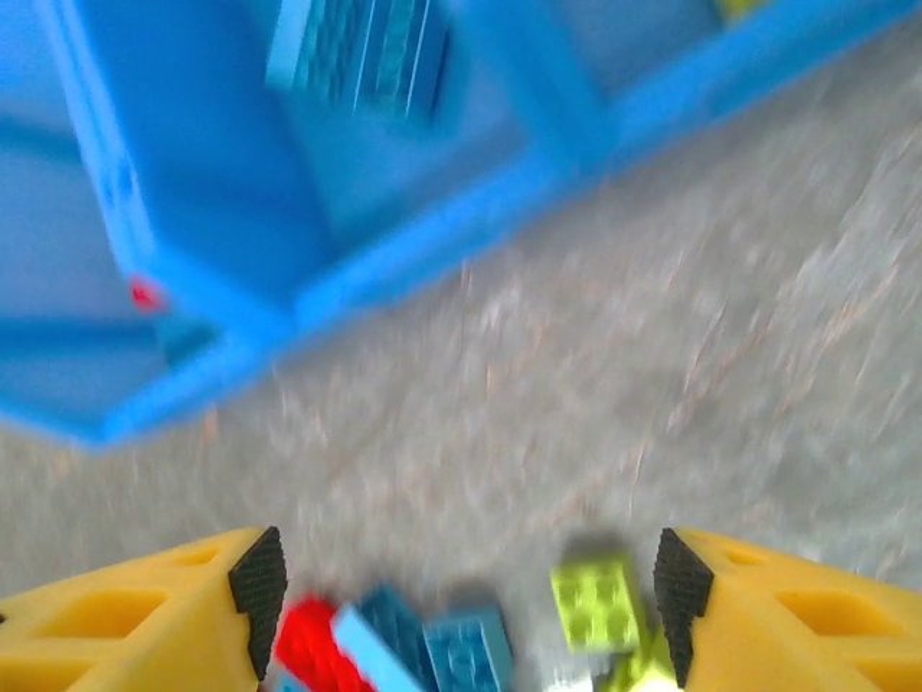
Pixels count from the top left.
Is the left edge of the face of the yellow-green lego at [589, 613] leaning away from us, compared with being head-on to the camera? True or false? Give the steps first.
Normal (right, down, forward): x=-0.45, y=-0.04, z=-0.89
Result: True

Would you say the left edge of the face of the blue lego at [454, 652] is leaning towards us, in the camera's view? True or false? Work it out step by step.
Normal (right, down, forward): x=-0.35, y=-0.07, z=-0.94
Result: False

